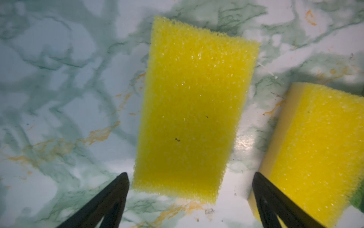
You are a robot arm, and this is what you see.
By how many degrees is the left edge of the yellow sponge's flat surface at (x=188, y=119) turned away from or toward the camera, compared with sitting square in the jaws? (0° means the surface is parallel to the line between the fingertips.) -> 2° toward the camera.
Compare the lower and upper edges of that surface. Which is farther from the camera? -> The lower edge.
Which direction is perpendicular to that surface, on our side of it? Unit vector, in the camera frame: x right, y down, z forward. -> (-0.01, 0.22, -0.98)
